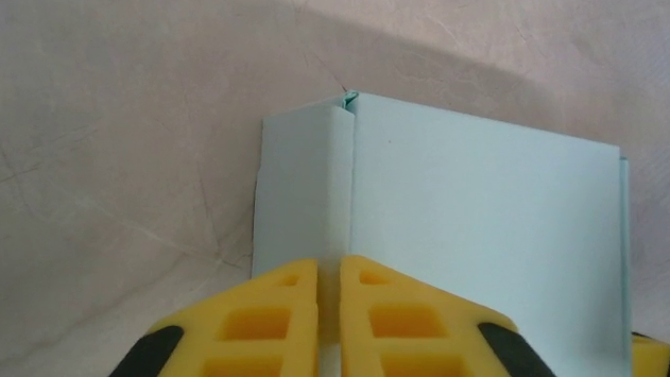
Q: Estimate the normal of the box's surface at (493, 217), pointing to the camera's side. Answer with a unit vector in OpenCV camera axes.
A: [0.55, 0.06, -0.83]
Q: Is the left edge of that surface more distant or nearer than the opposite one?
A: Nearer
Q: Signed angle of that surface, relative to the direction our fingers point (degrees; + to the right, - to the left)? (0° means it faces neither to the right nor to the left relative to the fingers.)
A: 36
